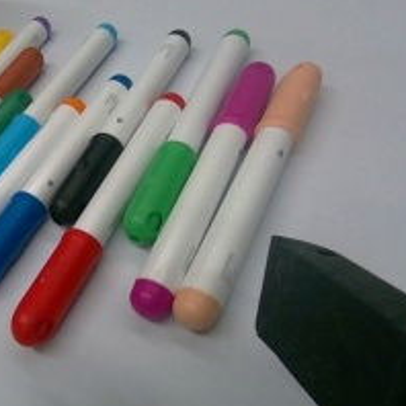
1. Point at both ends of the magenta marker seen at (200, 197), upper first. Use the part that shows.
(263, 63) and (143, 317)
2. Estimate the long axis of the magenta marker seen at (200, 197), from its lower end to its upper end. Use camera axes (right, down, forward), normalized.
x=0.33, y=-0.74, z=0.58
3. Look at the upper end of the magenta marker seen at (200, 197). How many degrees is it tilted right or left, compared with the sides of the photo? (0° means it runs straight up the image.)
Right by 25°.
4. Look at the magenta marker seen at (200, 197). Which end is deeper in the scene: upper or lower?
The upper end.
